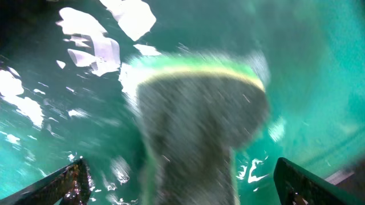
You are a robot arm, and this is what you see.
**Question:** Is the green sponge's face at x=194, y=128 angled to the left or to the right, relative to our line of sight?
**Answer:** To the right.

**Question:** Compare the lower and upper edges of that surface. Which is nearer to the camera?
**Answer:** The upper edge.

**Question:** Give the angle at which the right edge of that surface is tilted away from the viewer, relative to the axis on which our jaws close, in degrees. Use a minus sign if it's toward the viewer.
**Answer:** 8

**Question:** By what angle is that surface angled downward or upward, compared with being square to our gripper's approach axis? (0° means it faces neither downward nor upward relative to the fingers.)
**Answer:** Upward by 9 deg.

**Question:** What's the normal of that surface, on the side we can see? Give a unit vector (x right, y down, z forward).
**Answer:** (0.13, 0.29, -0.95)

